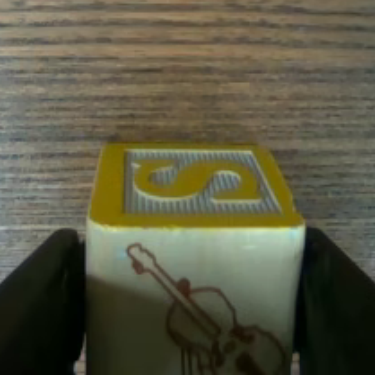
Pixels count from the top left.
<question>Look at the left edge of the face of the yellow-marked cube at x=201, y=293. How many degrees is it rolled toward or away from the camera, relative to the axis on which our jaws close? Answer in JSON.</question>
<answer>{"direction": "toward", "degrees": 2}</answer>
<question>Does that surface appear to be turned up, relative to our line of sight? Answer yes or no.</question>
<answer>No.</answer>
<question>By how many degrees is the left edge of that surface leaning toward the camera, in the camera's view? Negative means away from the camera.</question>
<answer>4</answer>
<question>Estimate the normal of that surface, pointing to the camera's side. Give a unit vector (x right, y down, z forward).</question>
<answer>x=0.03, y=0.41, z=-0.91</answer>
